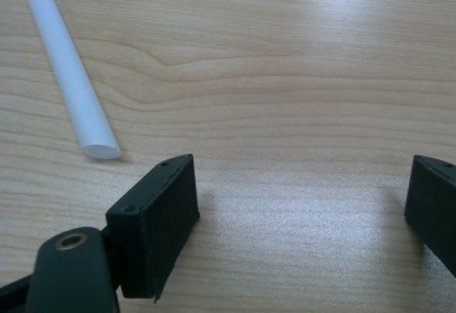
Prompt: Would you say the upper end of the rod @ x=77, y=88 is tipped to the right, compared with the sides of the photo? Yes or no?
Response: no

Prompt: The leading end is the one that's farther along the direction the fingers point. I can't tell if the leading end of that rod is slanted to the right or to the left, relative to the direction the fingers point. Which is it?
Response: left

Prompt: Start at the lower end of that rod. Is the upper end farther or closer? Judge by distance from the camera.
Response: farther

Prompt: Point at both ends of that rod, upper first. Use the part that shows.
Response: x=40, y=0 and x=106, y=161

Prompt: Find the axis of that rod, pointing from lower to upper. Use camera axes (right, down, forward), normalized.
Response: x=-0.47, y=-0.73, z=0.49

